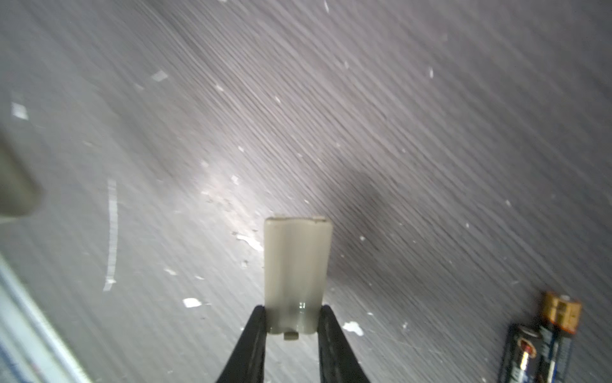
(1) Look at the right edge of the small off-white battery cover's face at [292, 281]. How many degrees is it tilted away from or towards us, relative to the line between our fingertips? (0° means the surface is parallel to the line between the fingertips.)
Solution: 0 deg.
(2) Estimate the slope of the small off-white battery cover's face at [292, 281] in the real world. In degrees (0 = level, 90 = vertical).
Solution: 23 deg.
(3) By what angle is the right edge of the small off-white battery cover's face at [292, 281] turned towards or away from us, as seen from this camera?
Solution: 1 deg away.
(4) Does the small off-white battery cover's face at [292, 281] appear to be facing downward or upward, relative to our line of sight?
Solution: Down.
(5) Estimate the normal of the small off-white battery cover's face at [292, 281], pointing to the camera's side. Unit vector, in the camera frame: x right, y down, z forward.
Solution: x=0.07, y=0.41, z=-0.91
